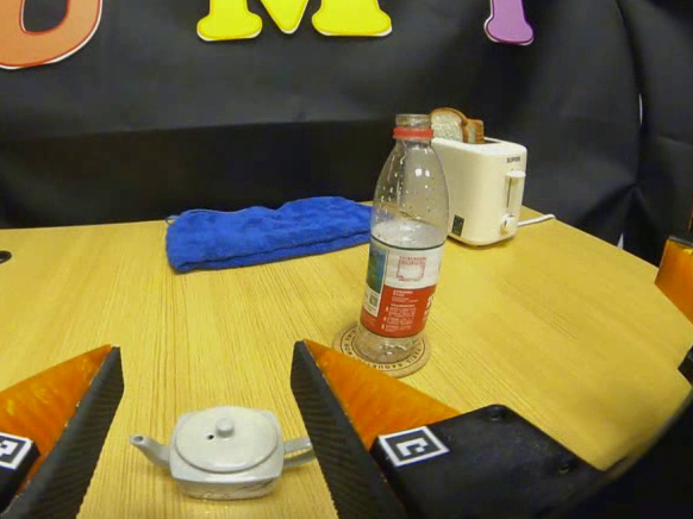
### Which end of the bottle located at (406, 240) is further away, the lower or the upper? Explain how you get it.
Ends: lower (381, 364); upper (413, 114)
Axis, upper to lower (right, down, forward): (-0.08, 0.95, 0.31)
Result: Lower.

